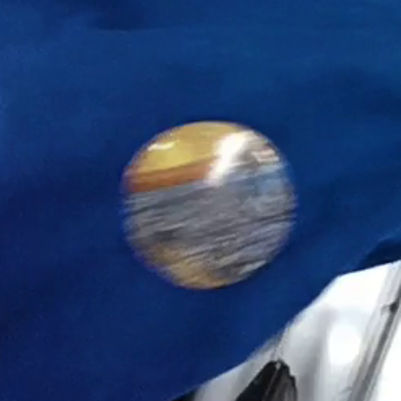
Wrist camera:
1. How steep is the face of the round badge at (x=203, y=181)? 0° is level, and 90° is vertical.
14°
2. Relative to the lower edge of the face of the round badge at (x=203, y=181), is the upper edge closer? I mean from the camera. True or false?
False
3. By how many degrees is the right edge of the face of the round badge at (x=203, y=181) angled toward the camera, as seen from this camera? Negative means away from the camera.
16
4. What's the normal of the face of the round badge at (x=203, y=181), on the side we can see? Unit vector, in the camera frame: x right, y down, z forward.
[-0.28, -0.13, -0.95]
